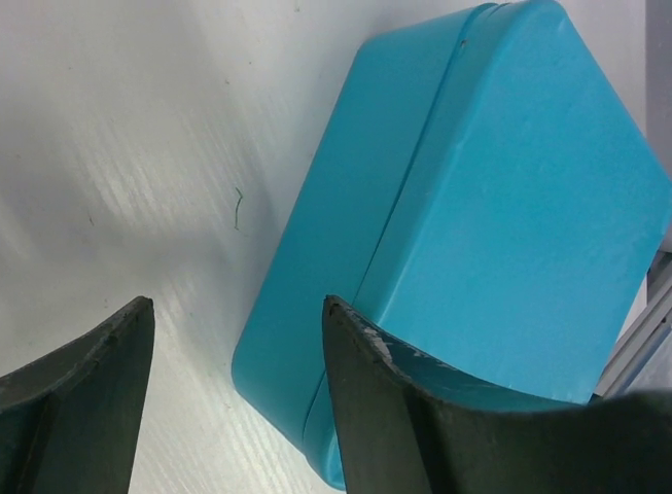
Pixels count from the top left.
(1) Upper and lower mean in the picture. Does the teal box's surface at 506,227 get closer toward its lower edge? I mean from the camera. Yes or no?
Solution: no
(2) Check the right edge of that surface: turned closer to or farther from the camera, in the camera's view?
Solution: farther from the camera
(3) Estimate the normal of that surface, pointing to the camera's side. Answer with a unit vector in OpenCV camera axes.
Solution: x=0.64, y=0.23, z=-0.73
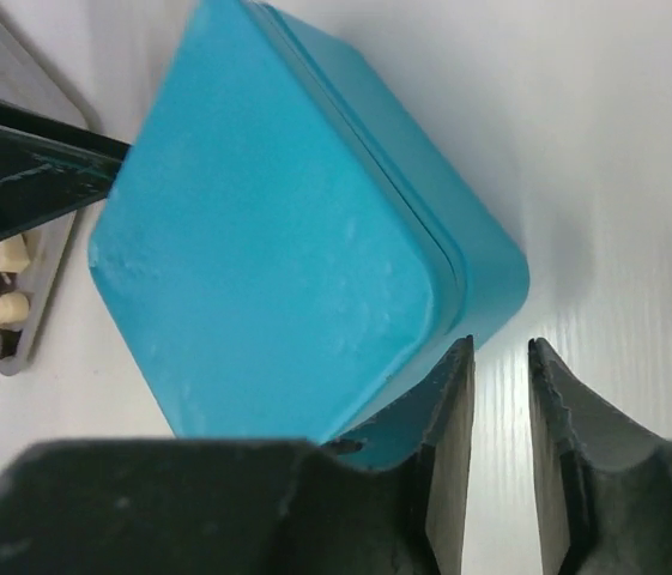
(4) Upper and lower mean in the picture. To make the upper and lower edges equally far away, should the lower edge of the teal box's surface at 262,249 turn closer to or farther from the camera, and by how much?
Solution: turn it 3° closer to the camera
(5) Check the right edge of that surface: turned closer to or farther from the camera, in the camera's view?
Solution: closer to the camera
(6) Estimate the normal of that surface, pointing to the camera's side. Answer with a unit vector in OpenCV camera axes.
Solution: x=-0.72, y=0.08, z=-0.69
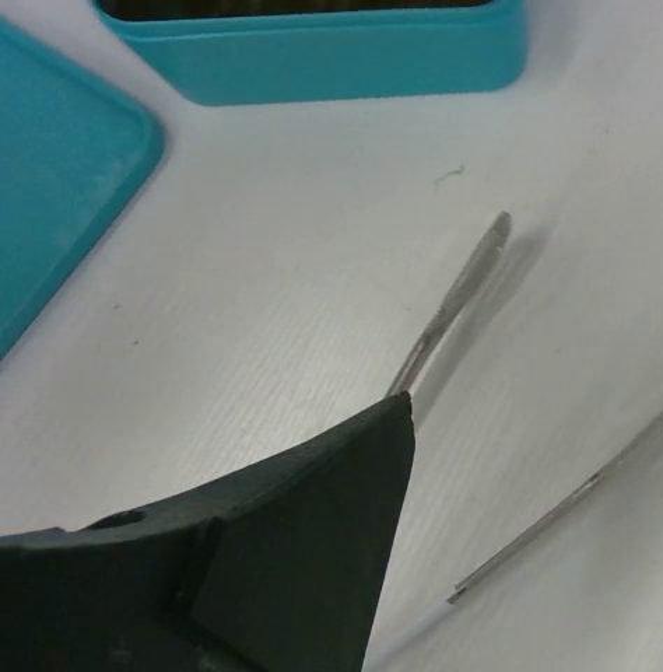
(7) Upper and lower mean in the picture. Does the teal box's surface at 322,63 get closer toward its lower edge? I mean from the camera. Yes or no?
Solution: no
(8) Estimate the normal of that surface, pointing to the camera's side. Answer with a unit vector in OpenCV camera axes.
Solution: x=0.02, y=0.98, z=-0.19
